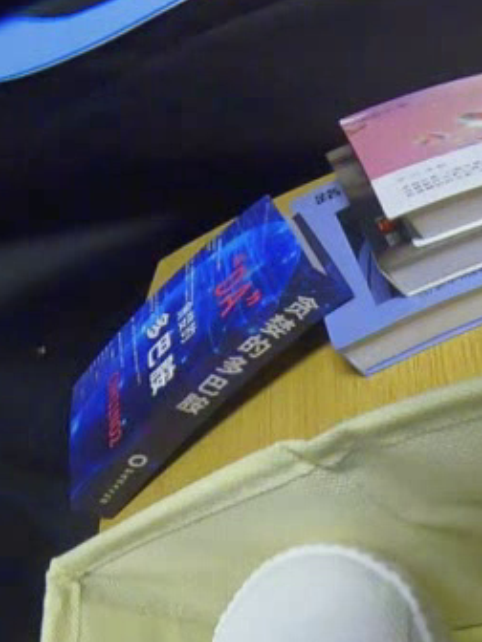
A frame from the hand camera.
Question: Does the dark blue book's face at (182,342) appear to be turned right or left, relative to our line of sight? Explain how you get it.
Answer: Normal (right, down, forward): [-0.76, -0.47, -0.44]
Result: Left

